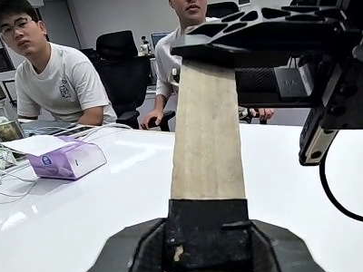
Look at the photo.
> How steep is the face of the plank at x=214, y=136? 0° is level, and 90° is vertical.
31 deg
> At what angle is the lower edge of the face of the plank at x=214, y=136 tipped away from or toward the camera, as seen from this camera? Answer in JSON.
{"direction": "toward", "degrees": 45}
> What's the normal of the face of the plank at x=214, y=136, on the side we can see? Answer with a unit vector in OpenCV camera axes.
x=0.00, y=-0.70, z=-0.71
